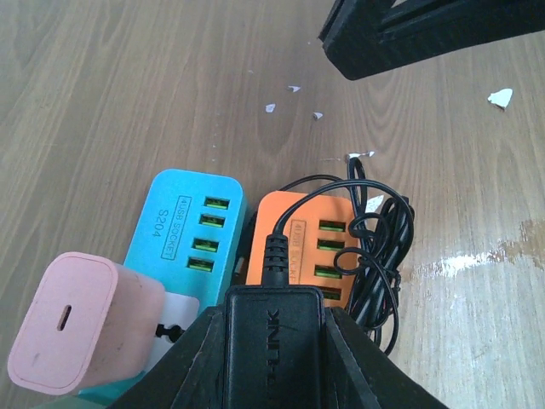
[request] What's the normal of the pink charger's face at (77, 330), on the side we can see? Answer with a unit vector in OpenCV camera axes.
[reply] (-0.03, -0.37, -0.93)
